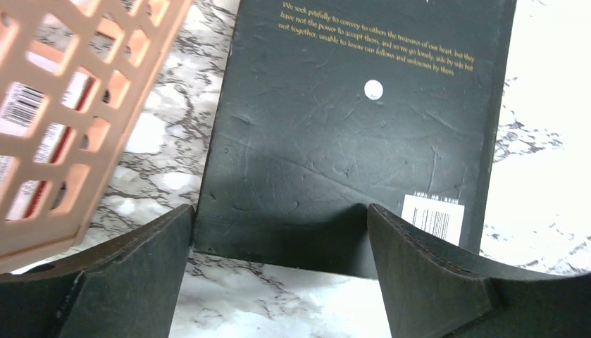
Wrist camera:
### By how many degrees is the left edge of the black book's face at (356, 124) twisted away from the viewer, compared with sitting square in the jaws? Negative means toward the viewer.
-9

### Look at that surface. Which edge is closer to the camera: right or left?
left

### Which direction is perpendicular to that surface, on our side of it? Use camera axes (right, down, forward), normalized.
x=0.16, y=-0.04, z=-0.99

